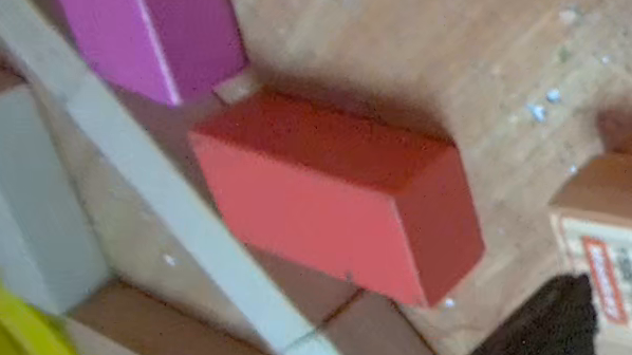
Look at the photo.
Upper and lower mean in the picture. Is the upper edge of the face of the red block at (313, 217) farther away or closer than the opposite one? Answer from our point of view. closer
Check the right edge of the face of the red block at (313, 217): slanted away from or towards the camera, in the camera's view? towards the camera
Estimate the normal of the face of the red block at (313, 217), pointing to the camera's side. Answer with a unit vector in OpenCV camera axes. [-0.76, 0.54, -0.38]
